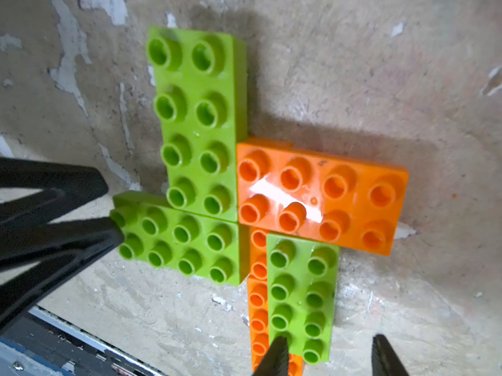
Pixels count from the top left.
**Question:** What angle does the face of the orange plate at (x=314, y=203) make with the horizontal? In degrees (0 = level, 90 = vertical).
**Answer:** 1 degree

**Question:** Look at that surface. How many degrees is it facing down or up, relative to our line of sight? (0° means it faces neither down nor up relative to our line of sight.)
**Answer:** 19 degrees down

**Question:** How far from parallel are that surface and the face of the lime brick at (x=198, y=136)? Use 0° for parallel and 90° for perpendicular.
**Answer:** 2 degrees

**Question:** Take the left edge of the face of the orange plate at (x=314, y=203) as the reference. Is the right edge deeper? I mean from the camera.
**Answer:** no

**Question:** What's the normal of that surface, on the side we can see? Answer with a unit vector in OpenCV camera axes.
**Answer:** (-0.47, 0.27, -0.84)

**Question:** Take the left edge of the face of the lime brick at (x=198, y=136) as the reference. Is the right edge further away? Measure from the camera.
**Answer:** no

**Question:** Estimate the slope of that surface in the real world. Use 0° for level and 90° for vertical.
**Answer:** 2 degrees

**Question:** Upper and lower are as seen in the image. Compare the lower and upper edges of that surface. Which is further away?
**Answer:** lower

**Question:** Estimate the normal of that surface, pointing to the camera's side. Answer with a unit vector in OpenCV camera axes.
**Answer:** (-0.44, 0.27, -0.86)

